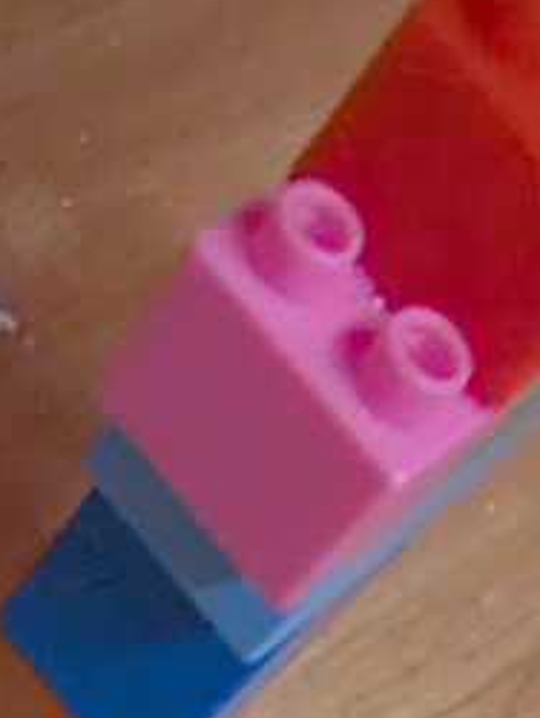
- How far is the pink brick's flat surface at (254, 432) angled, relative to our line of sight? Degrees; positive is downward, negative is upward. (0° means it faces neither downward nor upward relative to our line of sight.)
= 23
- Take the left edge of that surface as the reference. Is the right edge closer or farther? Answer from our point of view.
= Closer.
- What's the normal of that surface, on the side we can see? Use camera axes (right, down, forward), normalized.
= (-0.46, 0.32, -0.83)
